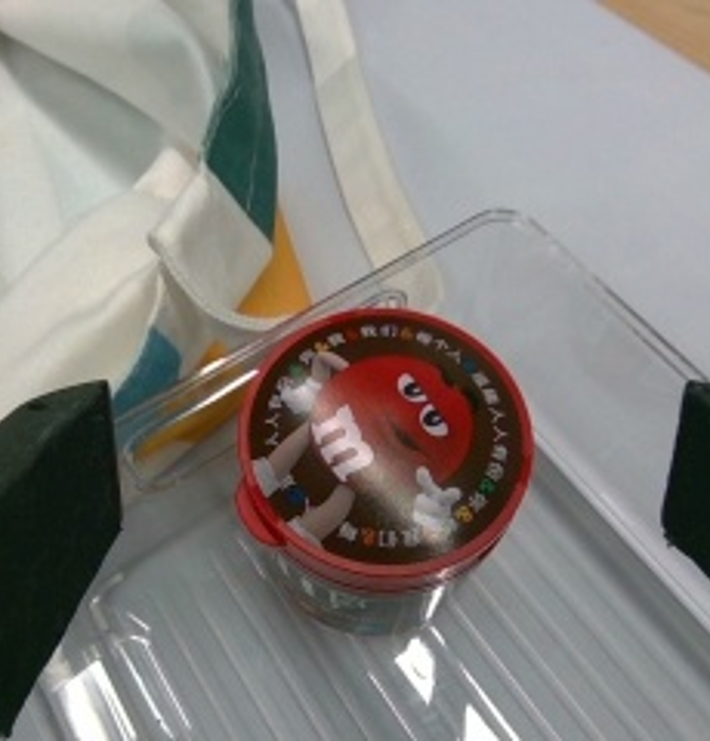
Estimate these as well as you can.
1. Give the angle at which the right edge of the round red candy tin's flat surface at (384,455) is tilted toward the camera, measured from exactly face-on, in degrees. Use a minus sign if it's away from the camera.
-3
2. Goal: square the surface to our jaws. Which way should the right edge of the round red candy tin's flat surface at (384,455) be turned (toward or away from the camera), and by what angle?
turn it 1 degree away from the camera
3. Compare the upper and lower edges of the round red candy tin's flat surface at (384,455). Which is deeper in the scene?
upper
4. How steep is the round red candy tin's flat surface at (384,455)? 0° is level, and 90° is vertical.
2 degrees
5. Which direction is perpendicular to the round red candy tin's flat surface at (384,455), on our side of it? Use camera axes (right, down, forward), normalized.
[0.01, -0.49, -0.87]
